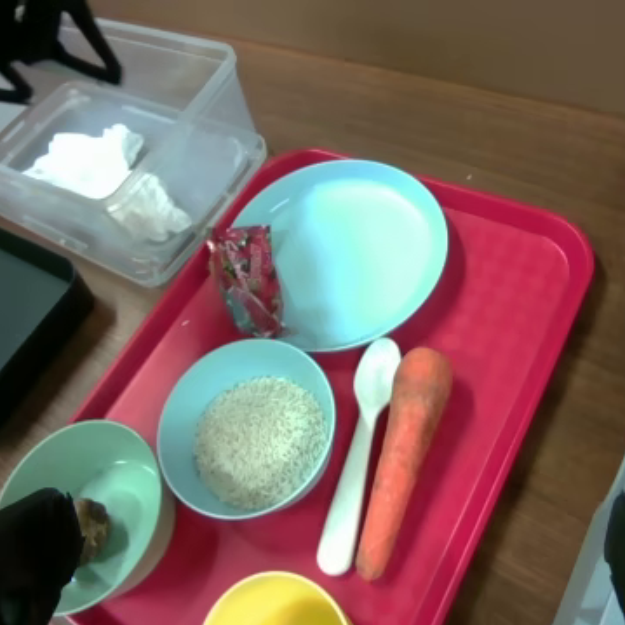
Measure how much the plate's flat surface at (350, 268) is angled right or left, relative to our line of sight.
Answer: Left by 14°.
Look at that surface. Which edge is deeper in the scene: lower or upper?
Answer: Upper.
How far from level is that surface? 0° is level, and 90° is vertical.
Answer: 1°.
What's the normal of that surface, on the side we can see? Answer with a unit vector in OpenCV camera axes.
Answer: x=-0.26, y=-0.48, z=-0.84
